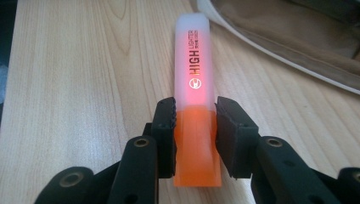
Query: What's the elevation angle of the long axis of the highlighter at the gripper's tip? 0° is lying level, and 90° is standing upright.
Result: 5°
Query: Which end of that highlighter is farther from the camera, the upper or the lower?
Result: Upper
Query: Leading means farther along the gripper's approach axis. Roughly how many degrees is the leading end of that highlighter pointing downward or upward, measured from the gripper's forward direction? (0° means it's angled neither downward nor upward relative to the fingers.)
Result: Up by 44°
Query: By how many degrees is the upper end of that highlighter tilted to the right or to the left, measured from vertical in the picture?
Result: Left by 2°
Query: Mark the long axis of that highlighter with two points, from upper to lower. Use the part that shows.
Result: x=192, y=13 and x=197, y=186
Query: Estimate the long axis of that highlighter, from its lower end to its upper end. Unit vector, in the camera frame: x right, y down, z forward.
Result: (0.01, -0.88, 0.47)
